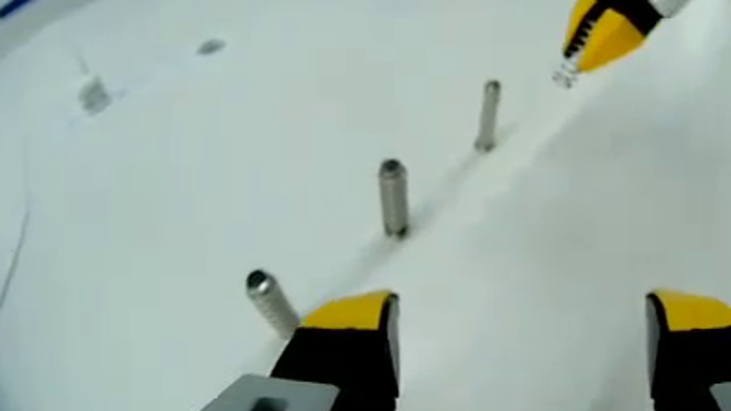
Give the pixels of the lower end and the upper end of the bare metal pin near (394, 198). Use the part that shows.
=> (397, 236) and (391, 159)
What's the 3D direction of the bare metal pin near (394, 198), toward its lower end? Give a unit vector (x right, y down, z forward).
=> x=0.10, y=0.65, z=0.75
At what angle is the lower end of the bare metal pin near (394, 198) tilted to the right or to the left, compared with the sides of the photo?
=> Right by 5°.
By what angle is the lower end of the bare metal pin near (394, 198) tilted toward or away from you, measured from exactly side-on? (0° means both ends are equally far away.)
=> Away by 49°.
